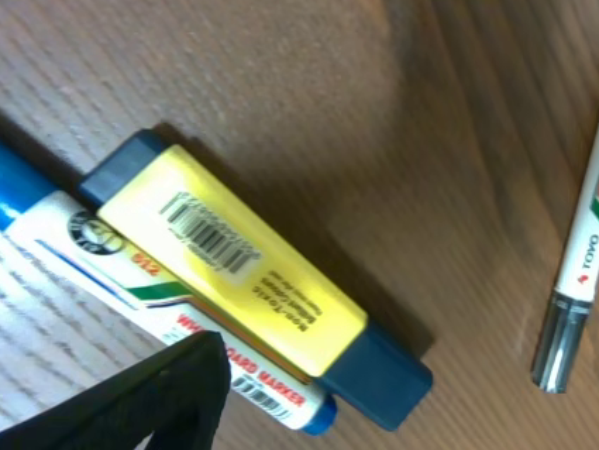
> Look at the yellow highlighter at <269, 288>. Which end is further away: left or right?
right
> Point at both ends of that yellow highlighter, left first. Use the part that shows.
<111, 153> and <414, 410>
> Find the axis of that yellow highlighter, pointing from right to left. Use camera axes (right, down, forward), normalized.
x=-0.70, y=-0.68, z=-0.19
